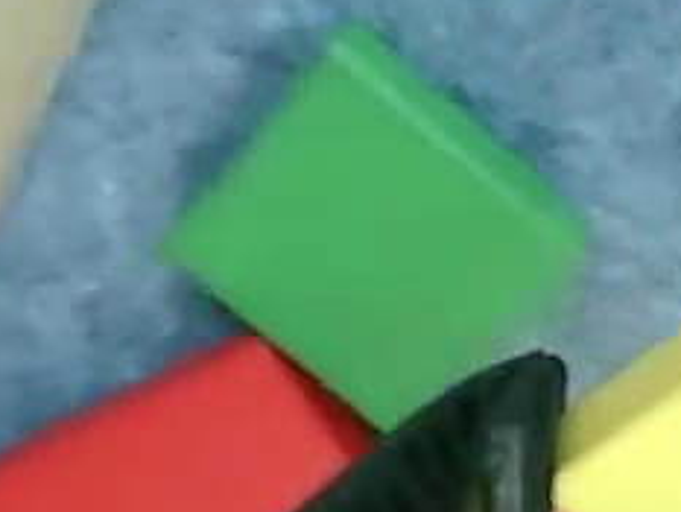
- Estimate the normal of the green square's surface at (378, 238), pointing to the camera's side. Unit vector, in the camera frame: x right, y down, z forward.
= x=-0.27, y=0.39, z=-0.88
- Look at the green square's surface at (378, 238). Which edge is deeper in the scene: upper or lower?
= lower
